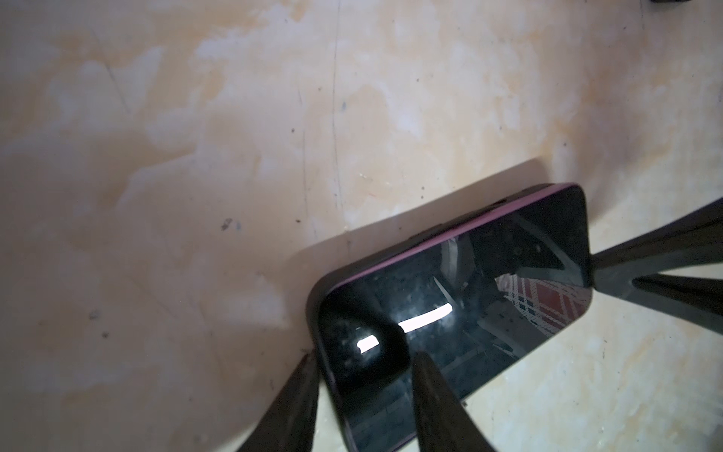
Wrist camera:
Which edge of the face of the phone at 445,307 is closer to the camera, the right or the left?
the left edge
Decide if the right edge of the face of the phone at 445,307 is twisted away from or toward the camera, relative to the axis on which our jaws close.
away from the camera
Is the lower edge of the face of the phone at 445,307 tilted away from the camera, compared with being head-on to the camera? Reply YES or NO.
YES
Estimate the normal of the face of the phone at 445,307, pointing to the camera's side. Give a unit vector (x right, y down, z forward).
(0.35, 0.07, -0.93)
